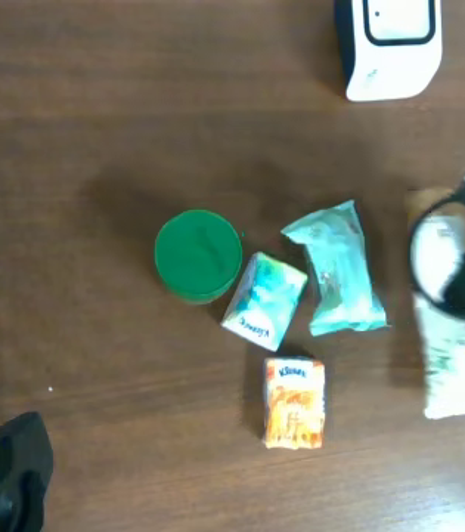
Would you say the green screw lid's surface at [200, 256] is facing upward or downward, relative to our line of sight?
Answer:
Up
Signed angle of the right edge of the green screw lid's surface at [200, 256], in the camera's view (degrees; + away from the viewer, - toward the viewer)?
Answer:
1
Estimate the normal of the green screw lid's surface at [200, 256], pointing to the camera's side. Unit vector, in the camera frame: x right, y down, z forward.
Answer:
[0.09, -0.15, -0.99]
